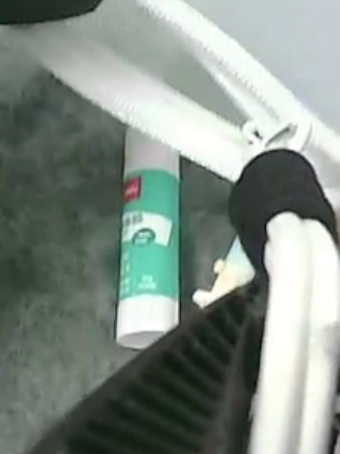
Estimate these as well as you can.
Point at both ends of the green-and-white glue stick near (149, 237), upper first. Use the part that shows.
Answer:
(151, 129) and (146, 348)
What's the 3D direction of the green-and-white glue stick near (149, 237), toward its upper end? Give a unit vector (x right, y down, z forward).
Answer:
[-0.01, -0.89, 0.46]
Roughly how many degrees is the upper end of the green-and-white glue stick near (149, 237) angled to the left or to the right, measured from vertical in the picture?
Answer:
To the right by 1 degree
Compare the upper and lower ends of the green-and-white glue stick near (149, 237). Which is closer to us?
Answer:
The lower end
